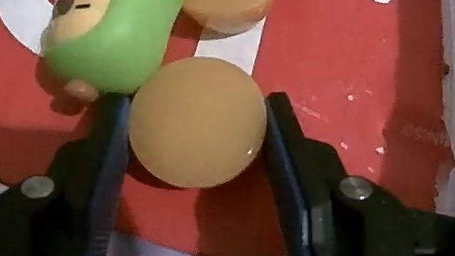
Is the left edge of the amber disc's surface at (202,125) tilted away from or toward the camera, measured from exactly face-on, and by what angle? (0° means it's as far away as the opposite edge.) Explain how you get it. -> Normal (right, down, forward): (-0.11, -0.39, -0.92)
Result: away by 10 degrees
